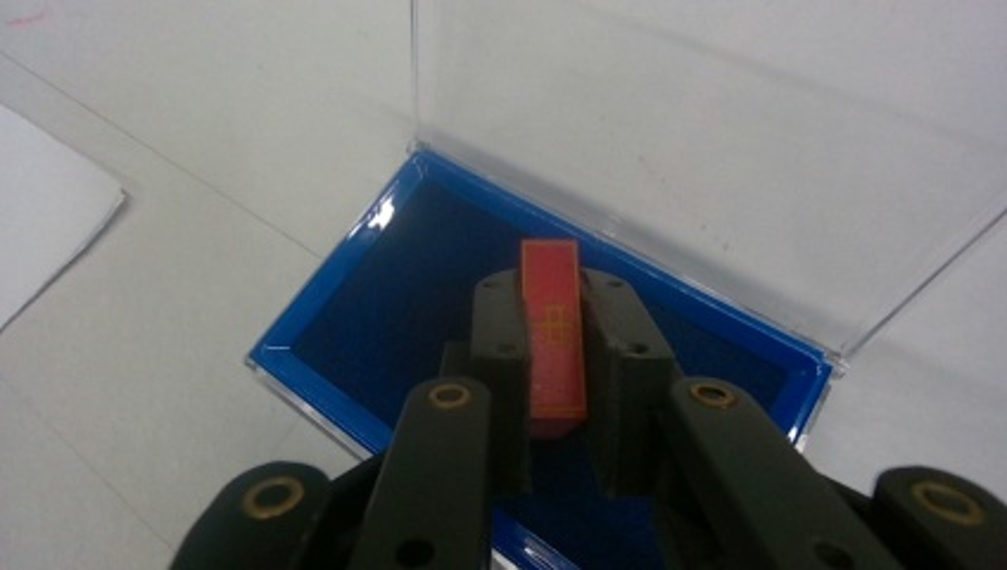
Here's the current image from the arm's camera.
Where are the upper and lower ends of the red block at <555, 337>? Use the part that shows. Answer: <547, 239> and <562, 437>
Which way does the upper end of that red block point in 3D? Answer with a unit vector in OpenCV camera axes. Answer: x=-0.03, y=-0.91, z=0.41
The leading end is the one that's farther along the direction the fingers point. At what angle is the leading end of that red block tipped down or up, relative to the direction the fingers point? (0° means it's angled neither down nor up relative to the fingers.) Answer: Up by 48 degrees
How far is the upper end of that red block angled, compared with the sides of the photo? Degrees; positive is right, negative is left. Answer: -4
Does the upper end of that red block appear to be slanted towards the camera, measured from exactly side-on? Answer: No
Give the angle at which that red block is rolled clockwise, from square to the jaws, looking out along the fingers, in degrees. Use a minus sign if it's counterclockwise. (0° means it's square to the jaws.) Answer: -2
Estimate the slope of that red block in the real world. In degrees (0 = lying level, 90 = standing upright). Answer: 2 degrees
